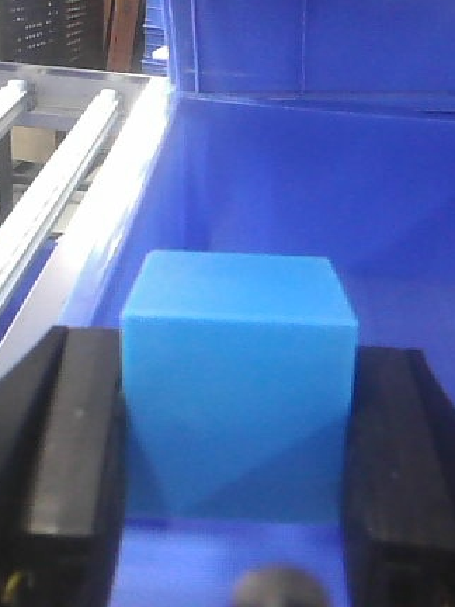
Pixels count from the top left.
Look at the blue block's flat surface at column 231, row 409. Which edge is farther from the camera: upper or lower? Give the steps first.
Normal (right, down, forward): (-0.01, 0.44, -0.90)
Result: the lower edge
